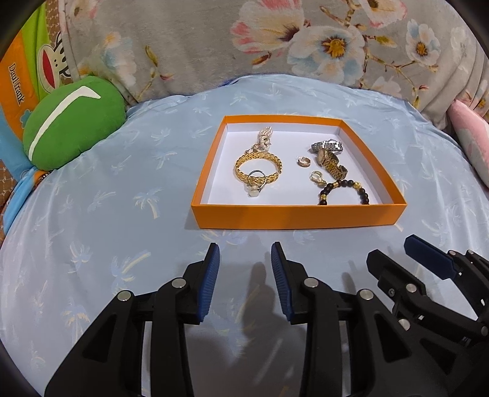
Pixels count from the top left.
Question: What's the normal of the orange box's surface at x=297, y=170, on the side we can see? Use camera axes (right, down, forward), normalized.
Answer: (-0.05, -0.70, -0.71)

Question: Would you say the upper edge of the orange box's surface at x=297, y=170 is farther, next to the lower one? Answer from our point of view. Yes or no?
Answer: yes

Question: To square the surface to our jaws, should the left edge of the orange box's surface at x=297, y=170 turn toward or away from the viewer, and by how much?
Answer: turn it 4 degrees toward the viewer

